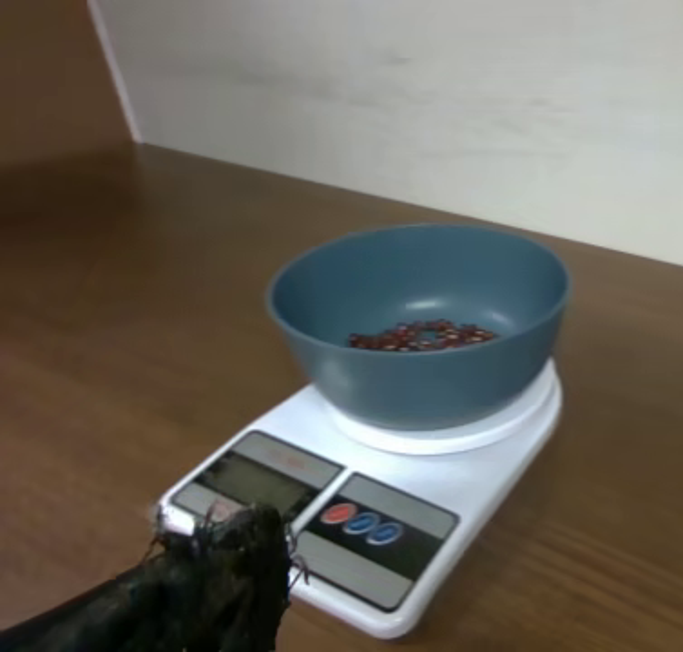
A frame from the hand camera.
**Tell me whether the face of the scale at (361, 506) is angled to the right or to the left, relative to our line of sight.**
left

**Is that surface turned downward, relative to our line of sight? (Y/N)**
N

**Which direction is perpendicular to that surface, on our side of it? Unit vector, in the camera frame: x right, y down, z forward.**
[-0.19, -0.82, -0.54]

